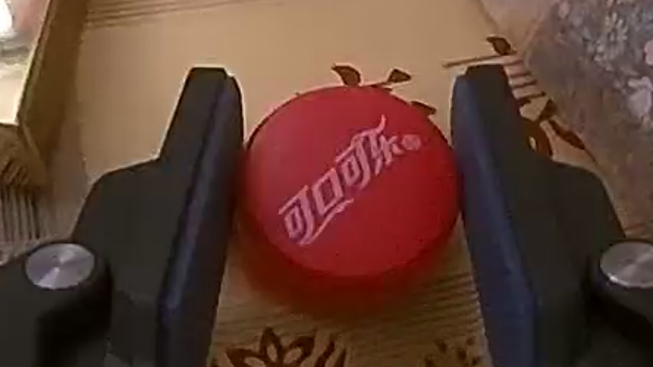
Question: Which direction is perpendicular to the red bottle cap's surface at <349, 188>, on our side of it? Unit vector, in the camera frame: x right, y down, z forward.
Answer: (0.06, -0.22, -0.97)

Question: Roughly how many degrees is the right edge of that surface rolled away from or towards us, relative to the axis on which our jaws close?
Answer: 4° away from us.

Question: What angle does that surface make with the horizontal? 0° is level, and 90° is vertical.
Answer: 9°.

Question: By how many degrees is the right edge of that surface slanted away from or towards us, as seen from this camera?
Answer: 5° away from us.

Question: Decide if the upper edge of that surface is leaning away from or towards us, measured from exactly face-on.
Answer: Away from us.

